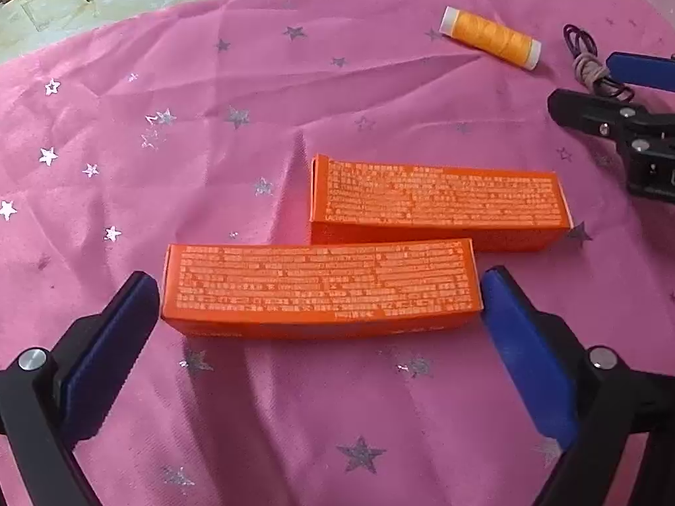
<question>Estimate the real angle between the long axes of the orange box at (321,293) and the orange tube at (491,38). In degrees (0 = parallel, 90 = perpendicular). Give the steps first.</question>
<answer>Ends: right (481,285); left (161,287)
Axis, left to right (right, down, forward): x=1.00, y=-0.01, z=0.08
Other ends: right (539,59); left (442,18)
Other axis, left to right: x=0.90, y=0.42, z=-0.08
Result: 27°.</answer>
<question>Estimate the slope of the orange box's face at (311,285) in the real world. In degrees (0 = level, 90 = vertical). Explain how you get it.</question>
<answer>Normal (right, down, forward): x=0.06, y=-0.34, z=-0.94
Up: x=0.08, y=-0.38, z=-0.92
Result: 3°.</answer>
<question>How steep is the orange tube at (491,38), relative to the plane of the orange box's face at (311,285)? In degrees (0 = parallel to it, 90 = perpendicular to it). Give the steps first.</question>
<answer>Ends: left (442,18); right (539,59)
Axis, right to left (right, down, forward): x=-0.90, y=-0.42, z=0.08
Other normal: x=0.06, y=-0.34, z=-0.94
Result: 0°.</answer>
